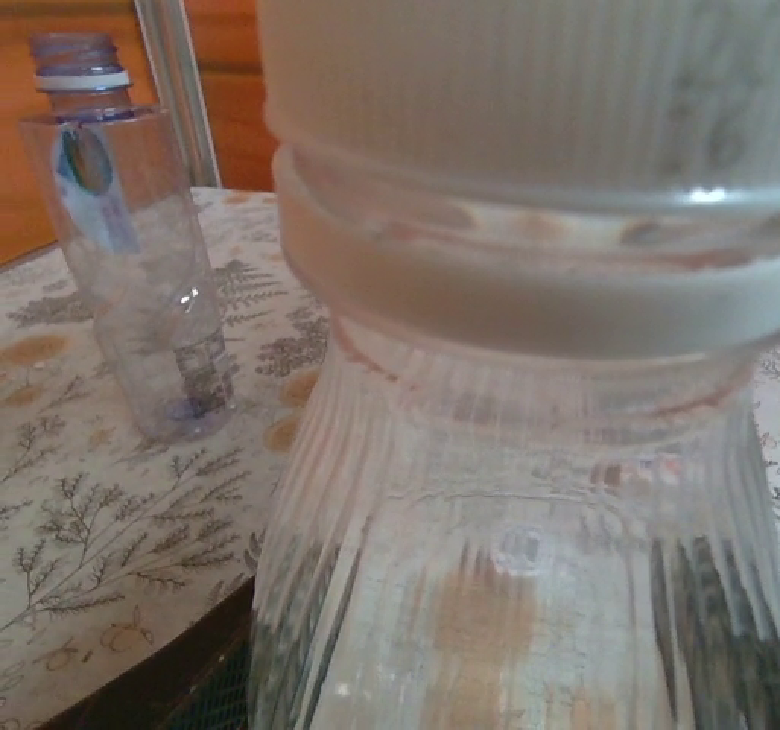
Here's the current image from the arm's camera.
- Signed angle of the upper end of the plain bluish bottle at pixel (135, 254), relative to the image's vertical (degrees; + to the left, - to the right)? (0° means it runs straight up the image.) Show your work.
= Ends: upper (60, 34); lower (197, 437)
Result: 19
